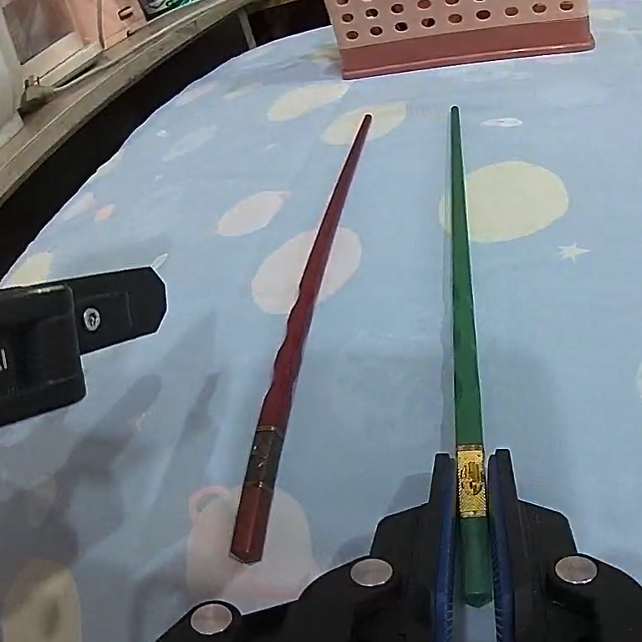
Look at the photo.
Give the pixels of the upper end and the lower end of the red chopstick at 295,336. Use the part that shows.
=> 369,114 and 245,563
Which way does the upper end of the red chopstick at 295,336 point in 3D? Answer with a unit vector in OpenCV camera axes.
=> [0.19, -0.74, 0.65]
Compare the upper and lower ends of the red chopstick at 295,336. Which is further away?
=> the upper end
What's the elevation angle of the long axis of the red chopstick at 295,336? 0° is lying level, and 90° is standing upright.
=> 0°
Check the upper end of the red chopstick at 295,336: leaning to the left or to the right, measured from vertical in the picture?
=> to the right
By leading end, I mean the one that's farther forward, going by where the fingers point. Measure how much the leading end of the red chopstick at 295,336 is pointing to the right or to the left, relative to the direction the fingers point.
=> 0°
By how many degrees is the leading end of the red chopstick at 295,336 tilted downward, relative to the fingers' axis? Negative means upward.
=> -35
